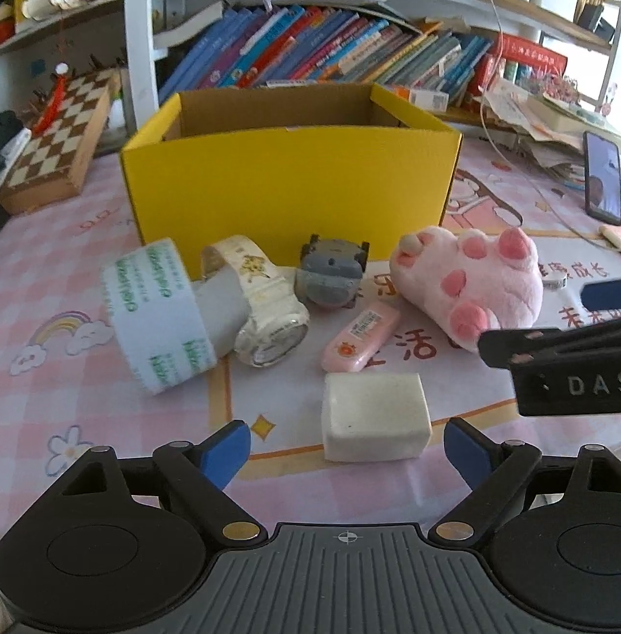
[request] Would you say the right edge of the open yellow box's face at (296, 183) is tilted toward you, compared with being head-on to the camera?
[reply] Nope
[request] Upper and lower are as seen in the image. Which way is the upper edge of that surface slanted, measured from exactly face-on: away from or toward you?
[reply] Toward
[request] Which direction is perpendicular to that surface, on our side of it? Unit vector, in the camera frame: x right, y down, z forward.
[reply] [0.17, 0.71, -0.68]
